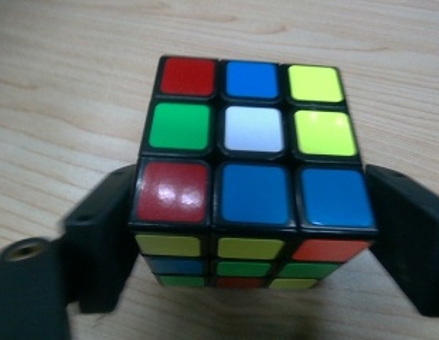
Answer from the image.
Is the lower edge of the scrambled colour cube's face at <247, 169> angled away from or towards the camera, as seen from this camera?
towards the camera
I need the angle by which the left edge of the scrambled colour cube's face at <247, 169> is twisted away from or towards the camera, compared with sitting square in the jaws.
towards the camera by 2°
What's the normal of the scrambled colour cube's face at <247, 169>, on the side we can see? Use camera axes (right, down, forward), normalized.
x=0.04, y=-0.48, z=-0.88
